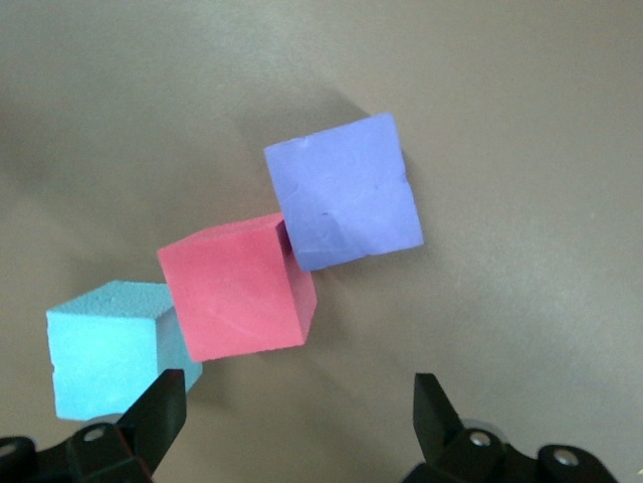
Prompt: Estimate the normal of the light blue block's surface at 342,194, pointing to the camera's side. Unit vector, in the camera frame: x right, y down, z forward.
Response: [-0.09, 0.20, -0.98]

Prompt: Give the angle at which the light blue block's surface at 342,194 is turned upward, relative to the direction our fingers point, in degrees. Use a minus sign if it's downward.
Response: -7

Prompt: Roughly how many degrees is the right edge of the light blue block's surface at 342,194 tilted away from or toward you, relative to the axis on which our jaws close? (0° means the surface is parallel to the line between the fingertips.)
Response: toward by 5°

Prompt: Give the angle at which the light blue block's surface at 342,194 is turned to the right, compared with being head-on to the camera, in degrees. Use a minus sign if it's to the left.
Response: -2

